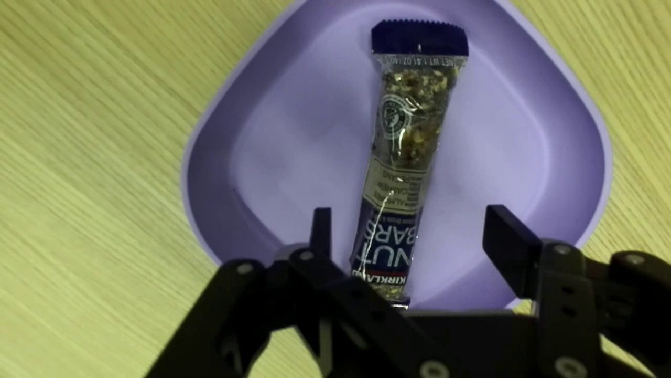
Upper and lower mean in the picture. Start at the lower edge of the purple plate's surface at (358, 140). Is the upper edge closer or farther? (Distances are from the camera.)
Closer.
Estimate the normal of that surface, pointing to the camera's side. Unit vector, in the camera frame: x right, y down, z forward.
[-0.04, 0.34, -0.94]
